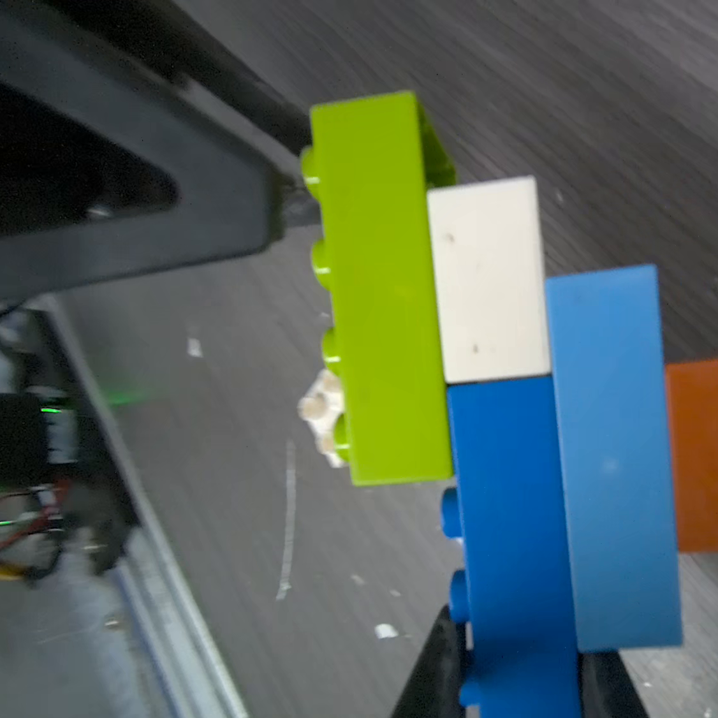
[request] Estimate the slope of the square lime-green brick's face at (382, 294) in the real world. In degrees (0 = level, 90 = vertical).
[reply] 21°
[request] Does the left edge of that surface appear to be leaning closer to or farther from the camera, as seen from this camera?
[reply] Farther
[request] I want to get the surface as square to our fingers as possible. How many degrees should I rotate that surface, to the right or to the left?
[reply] Turn it right by 5°
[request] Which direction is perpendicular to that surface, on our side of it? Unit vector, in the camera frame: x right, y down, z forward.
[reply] (-0.46, 0.00, -0.89)
